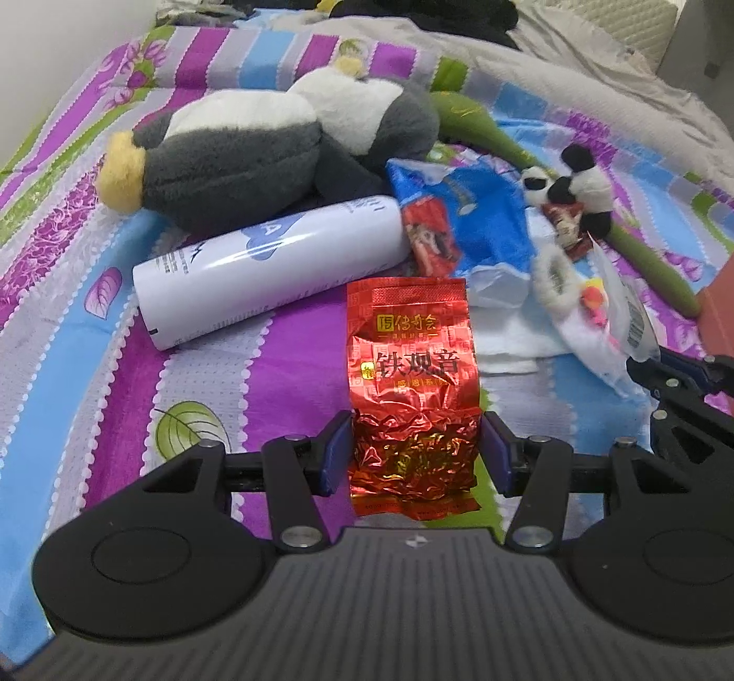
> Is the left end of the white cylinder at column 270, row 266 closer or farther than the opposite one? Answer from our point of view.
Closer
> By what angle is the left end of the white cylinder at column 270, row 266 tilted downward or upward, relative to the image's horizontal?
18° downward
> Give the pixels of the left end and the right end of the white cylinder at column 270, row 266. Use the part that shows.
column 141, row 312 and column 405, row 227
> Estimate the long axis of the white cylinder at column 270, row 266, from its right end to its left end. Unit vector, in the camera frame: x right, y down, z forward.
(-0.85, 0.35, -0.38)
